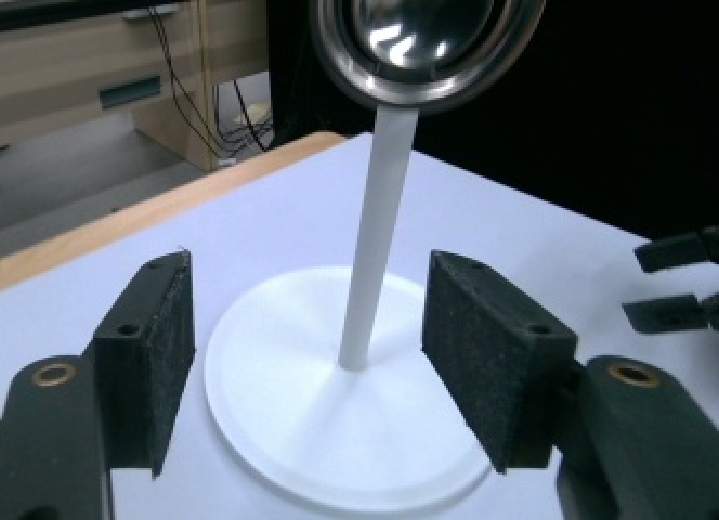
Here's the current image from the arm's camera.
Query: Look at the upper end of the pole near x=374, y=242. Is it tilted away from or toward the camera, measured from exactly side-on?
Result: Toward.
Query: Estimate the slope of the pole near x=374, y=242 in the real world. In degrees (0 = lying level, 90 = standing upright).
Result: 87 degrees.
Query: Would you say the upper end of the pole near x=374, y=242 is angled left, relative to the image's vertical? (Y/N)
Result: N
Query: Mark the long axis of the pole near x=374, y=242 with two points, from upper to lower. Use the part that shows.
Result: x=399, y=107 and x=349, y=371
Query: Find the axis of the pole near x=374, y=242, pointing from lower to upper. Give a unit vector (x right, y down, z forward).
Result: [0.13, -0.80, -0.58]
